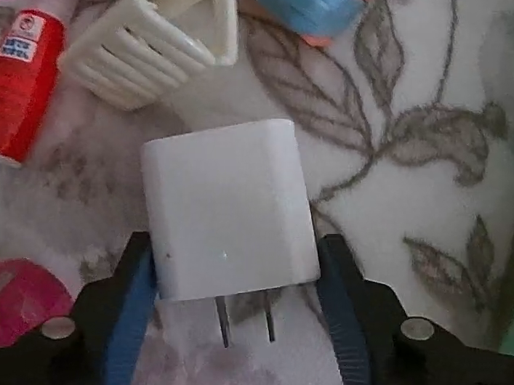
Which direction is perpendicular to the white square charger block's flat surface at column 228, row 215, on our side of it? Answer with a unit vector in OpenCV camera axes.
[-0.01, -0.04, -1.00]
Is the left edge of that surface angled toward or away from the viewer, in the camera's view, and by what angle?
away by 4°
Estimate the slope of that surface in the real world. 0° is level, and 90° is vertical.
7°
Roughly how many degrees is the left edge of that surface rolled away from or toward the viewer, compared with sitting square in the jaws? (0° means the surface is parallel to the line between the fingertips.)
away by 4°
